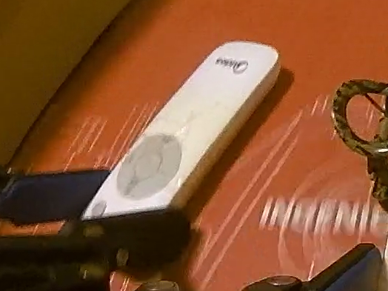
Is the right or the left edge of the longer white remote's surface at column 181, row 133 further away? Left
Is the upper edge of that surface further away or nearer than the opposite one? Further away
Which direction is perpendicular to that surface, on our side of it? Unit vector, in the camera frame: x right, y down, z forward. [-0.36, -0.66, -0.65]
